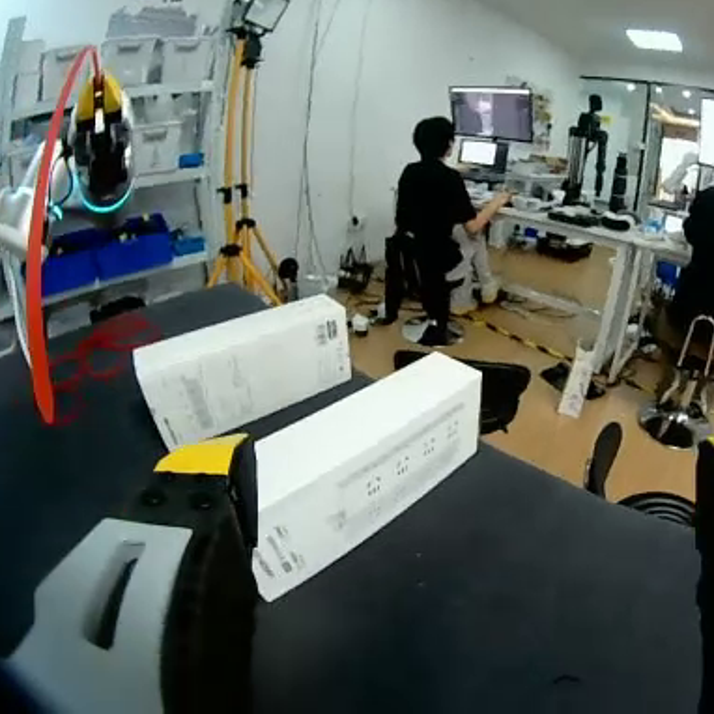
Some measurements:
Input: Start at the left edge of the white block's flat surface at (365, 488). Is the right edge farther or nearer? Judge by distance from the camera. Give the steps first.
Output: Normal (right, down, forward): x=0.60, y=0.35, z=-0.72
Result: Farther
